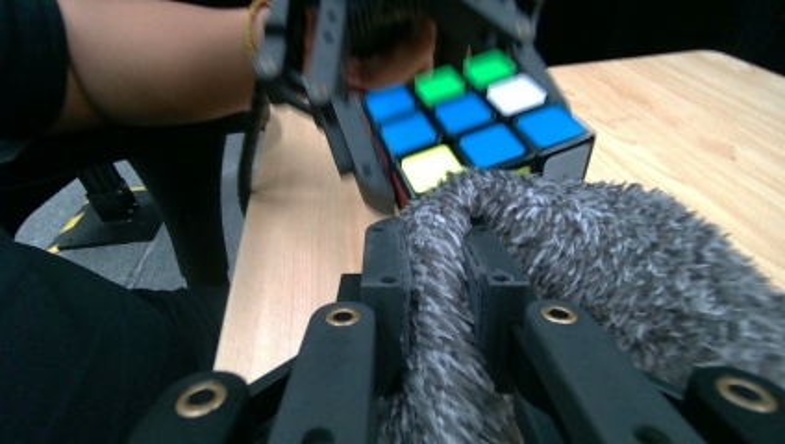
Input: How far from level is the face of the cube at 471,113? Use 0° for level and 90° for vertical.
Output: 16°
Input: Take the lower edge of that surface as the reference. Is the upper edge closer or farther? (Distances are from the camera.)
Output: Farther
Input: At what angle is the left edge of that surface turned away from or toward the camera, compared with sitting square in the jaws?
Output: Away by 7°
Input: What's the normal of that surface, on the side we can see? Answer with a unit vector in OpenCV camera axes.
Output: [-0.11, -0.56, -0.82]
